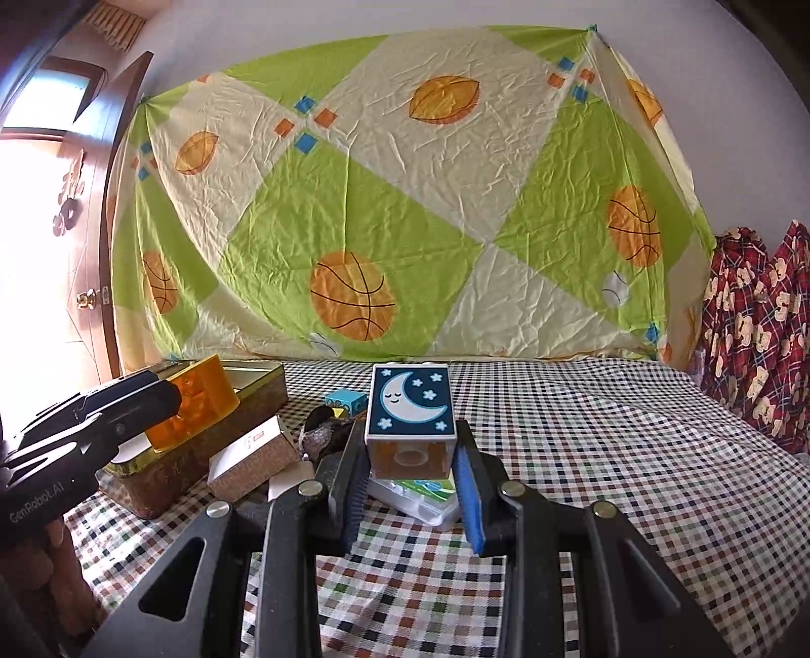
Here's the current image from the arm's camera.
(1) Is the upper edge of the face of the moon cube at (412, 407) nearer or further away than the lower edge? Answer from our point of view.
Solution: Further away.
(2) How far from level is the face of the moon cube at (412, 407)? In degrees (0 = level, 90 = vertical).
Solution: 27°.
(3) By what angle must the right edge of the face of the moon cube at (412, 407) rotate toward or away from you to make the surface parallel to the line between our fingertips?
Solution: Turn it away from me by 1°.
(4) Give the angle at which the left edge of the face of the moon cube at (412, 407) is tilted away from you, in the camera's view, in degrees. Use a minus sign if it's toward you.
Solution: 1
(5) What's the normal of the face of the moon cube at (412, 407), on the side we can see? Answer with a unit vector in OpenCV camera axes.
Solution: [-0.02, -0.80, -0.60]
